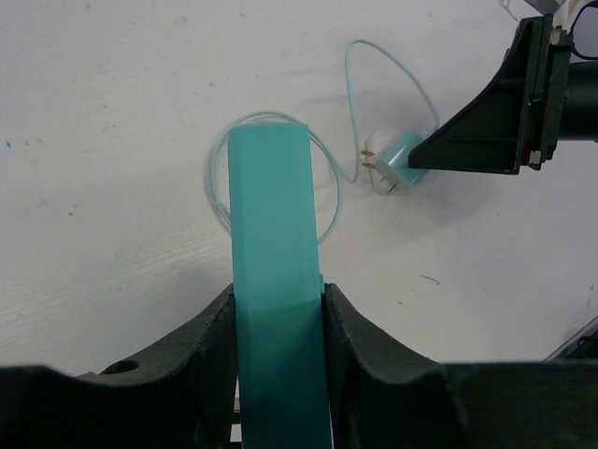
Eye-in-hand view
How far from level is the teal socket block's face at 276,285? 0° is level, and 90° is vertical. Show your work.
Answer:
Normal (right, down, forward): x=0.02, y=-0.19, z=-0.98
Up: x=0.37, y=-0.25, z=-0.90
Result: 21°
